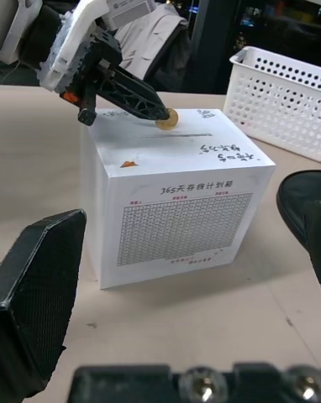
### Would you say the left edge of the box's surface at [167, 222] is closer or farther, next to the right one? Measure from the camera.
Closer.

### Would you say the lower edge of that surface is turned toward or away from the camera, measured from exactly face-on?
Away from the camera.

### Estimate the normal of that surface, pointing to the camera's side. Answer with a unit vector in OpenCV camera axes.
(0.33, 0.61, -0.72)

